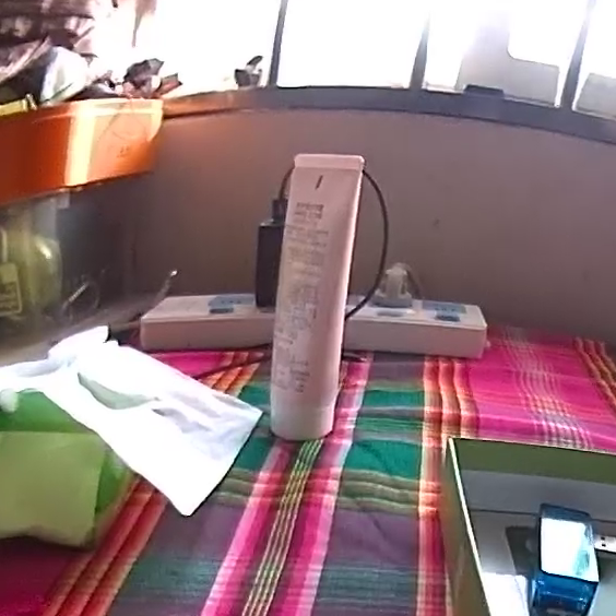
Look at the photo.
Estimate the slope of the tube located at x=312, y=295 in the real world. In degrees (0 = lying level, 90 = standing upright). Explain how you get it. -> Ends: upper x=335, y=154; lower x=297, y=439
Axis, lower to upper (right, down, forward): [0.08, -0.97, -0.21]
Up: [0.03, -0.97, -0.24]
Result: 86°
